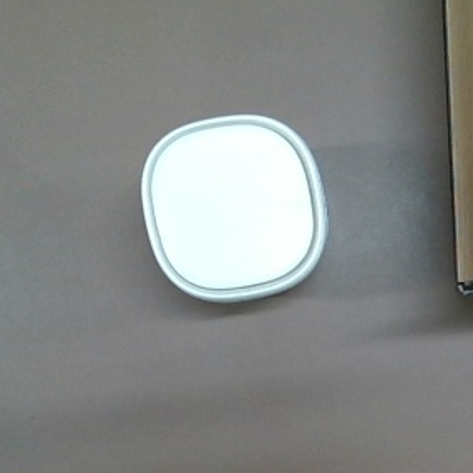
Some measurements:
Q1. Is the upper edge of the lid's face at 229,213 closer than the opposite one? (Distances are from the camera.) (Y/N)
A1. N

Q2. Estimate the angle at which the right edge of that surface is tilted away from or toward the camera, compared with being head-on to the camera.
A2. Toward by 8°

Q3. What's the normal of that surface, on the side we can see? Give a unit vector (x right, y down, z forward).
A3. (-0.12, -0.11, -0.99)

